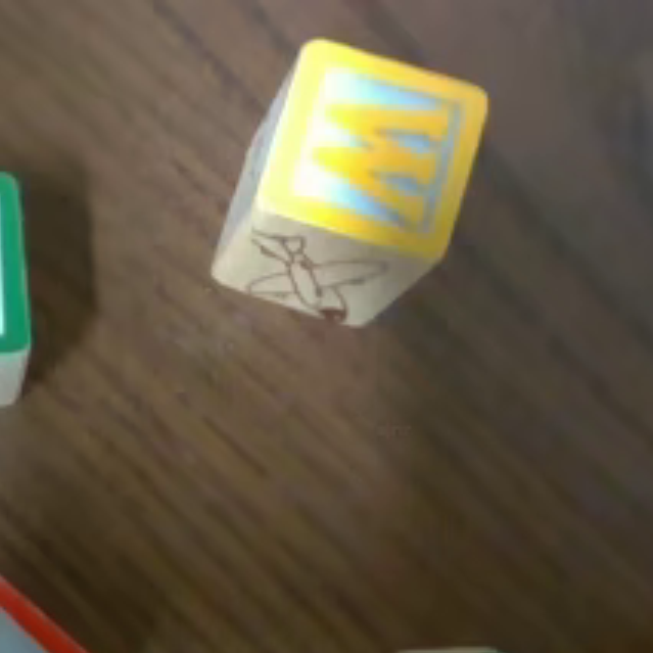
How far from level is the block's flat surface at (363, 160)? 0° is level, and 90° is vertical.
1 deg
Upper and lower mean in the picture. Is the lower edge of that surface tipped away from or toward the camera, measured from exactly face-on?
toward
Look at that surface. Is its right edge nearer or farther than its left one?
farther
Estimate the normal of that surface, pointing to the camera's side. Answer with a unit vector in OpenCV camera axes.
[0.32, -0.32, -0.89]
